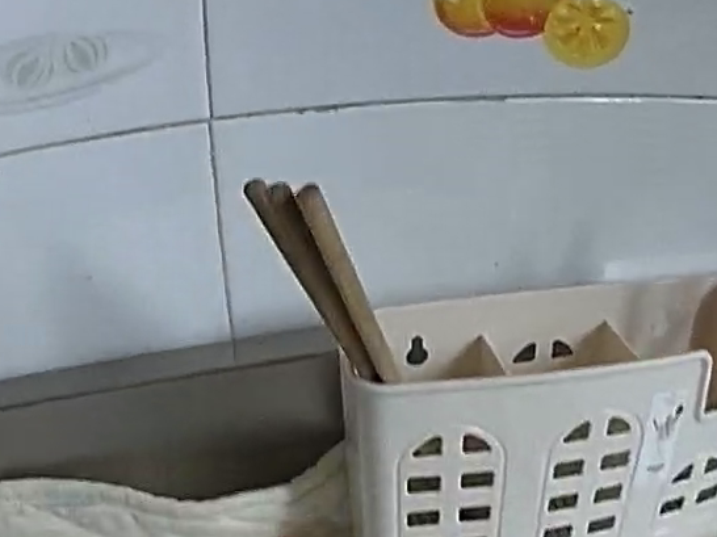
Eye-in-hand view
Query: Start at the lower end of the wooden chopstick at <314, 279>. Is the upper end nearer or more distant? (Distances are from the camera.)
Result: Nearer
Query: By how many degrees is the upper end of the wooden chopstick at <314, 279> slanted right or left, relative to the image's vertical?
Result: Left by 29 degrees
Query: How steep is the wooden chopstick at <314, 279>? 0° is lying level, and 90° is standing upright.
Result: 64 degrees
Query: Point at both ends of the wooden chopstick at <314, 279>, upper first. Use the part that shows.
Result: <257, 175> and <372, 383>
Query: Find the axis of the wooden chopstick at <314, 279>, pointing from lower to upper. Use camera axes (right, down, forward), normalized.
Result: [-0.33, -0.68, -0.66]
